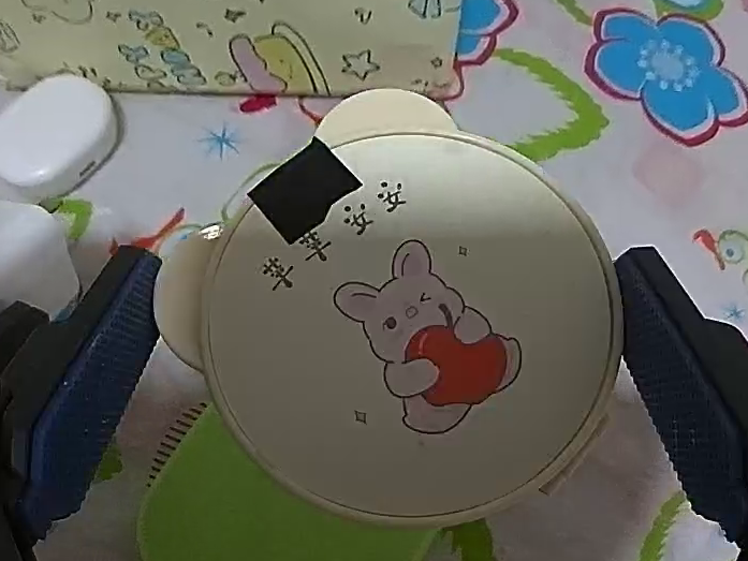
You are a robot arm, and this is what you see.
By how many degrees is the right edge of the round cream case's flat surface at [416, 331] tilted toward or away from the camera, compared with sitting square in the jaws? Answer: 1° toward
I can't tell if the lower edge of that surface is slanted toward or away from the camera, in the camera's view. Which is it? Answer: Toward
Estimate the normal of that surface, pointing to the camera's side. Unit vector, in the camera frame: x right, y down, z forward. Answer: (-0.04, -0.27, -0.96)
